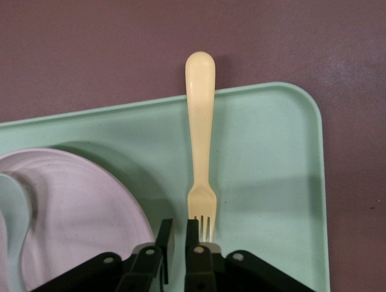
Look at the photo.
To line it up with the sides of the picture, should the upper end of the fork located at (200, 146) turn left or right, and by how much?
Turn it 1 degree right.
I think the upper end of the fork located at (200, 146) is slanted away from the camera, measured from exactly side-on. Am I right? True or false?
False.
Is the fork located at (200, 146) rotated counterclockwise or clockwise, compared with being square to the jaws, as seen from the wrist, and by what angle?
0 degrees.
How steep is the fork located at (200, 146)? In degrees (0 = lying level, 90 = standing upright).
9 degrees.
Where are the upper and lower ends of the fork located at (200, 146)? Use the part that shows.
(199, 51) and (201, 241)
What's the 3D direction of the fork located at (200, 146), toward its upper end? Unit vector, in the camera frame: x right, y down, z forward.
x=-0.02, y=-0.95, z=-0.30
